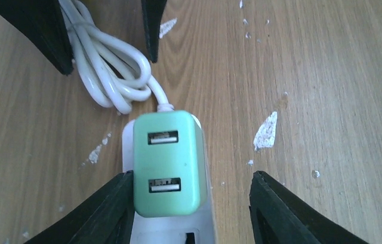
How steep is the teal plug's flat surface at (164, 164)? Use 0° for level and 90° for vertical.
1°
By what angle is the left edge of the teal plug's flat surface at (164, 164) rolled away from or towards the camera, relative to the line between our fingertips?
7° away from the camera
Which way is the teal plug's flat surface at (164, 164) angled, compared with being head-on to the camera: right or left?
left
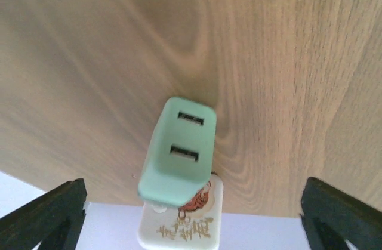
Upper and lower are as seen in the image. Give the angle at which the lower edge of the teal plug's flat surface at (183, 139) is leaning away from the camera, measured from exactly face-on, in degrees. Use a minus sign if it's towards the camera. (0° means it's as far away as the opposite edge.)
-28
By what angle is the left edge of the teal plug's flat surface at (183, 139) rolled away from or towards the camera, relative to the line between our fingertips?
16° towards the camera
